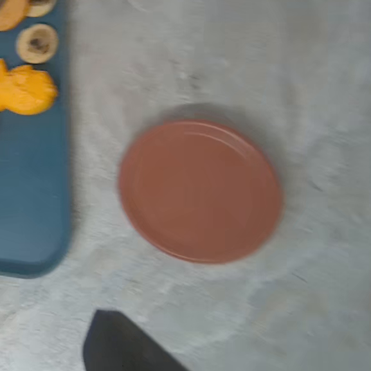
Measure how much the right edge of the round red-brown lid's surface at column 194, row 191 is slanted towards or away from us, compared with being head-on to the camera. 2 degrees towards
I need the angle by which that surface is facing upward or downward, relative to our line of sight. 1 degree down
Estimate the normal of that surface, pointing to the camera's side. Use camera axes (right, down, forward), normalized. (-0.04, 0.01, -1.00)
